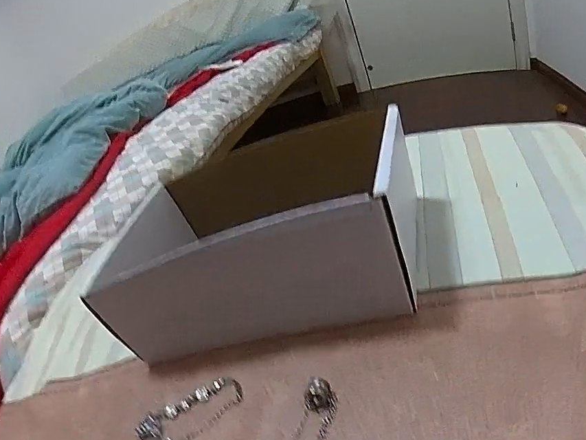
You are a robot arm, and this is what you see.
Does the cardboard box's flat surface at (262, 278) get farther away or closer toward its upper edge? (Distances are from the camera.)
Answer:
Closer.
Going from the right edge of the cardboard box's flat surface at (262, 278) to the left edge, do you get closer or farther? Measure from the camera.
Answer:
Farther.
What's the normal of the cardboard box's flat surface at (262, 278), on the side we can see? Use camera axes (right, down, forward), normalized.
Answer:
[-0.19, 0.55, -0.81]
